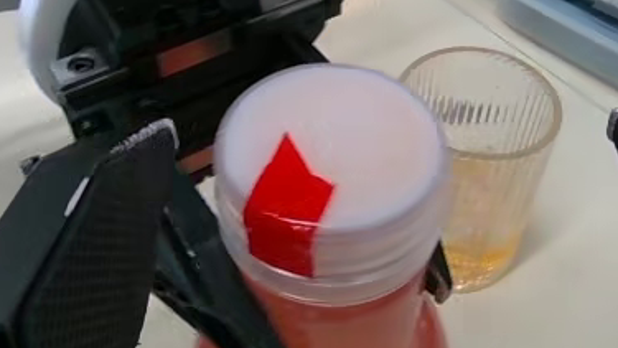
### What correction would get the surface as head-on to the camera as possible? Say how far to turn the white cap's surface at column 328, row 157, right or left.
turn it 2° left

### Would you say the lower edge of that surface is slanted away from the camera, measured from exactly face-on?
no

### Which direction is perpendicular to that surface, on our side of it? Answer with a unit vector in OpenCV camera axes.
(0.00, -0.60, -0.80)

